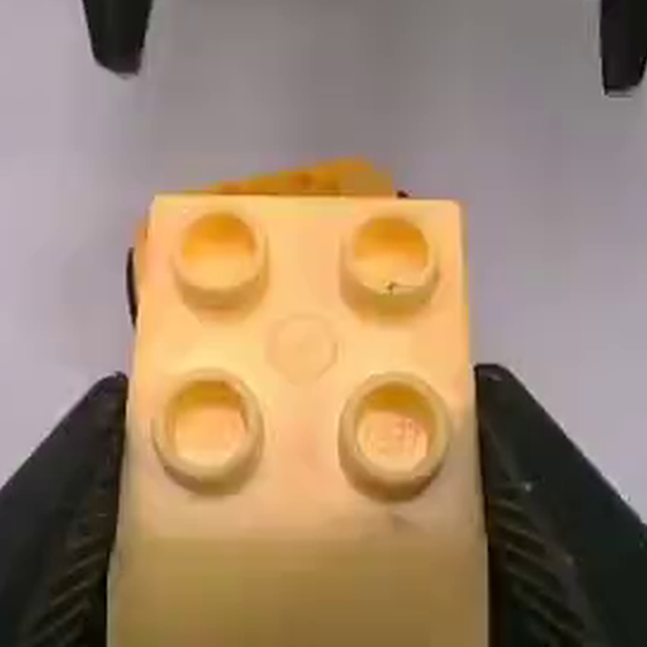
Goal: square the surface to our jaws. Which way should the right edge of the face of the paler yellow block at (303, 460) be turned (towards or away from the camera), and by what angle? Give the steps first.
Normal (right, down, forward): [-0.04, -0.26, -0.97]
Line between the fingertips: [1.00, -0.01, 0.02]
Result: turn it away from the camera by 3°
